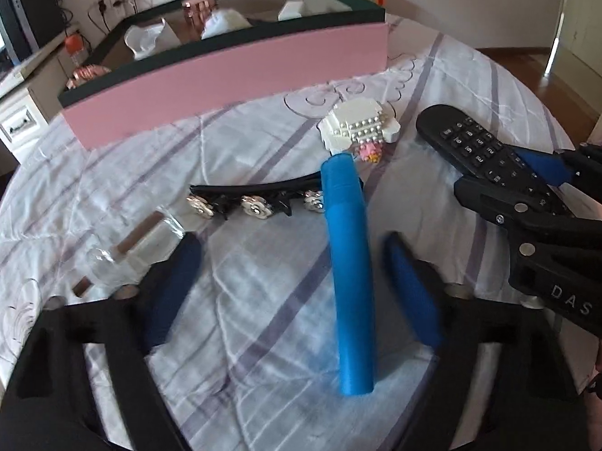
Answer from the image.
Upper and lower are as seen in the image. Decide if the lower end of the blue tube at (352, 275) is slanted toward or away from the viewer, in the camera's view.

Toward the viewer.

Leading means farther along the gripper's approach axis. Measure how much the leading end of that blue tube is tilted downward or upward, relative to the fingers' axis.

Upward by 41 degrees.

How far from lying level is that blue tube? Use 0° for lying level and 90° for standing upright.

10 degrees.

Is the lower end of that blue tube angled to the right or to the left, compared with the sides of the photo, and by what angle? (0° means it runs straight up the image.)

To the right by 6 degrees.

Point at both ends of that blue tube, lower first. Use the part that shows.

(360, 394) and (336, 154)

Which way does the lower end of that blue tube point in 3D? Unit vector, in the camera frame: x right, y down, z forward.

[0.05, 0.94, -0.35]

